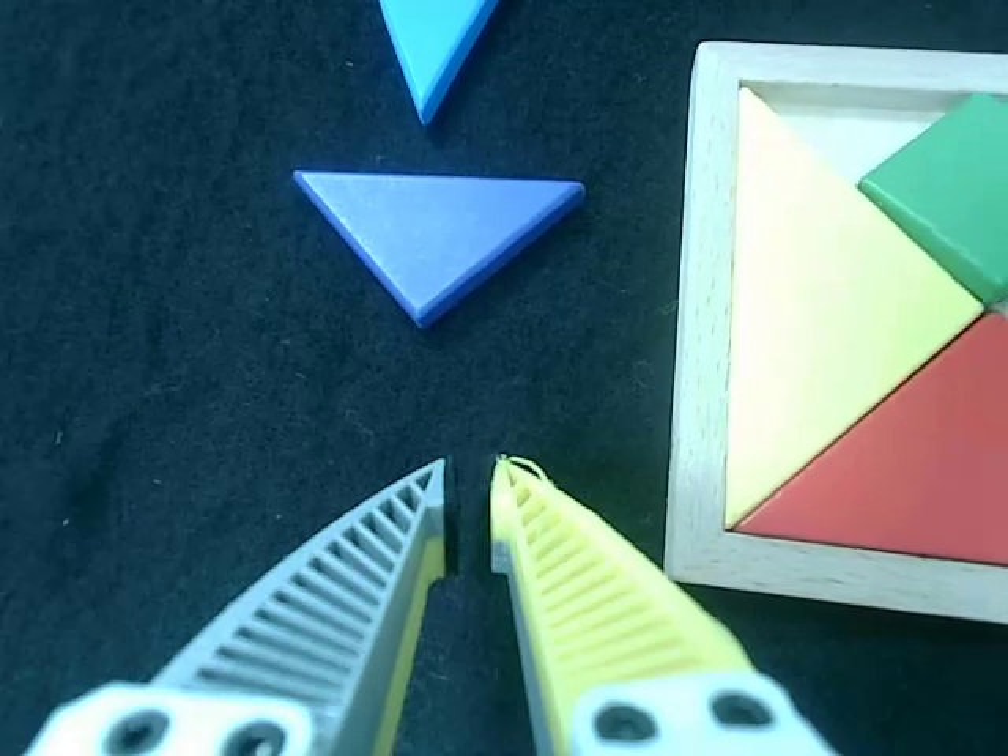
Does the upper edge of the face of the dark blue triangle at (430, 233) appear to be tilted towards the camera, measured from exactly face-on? no
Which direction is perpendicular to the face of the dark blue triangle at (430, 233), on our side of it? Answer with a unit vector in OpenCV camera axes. (-0.06, -0.23, -0.97)
